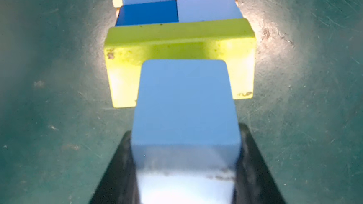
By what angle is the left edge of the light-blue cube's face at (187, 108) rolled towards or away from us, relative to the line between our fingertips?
Away from us by 1 deg.
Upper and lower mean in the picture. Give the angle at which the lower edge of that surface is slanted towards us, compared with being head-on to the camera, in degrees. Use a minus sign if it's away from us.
34
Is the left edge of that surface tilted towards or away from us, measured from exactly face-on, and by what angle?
0 deg.
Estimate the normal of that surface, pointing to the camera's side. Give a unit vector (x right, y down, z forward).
x=-0.02, y=-0.57, z=-0.82
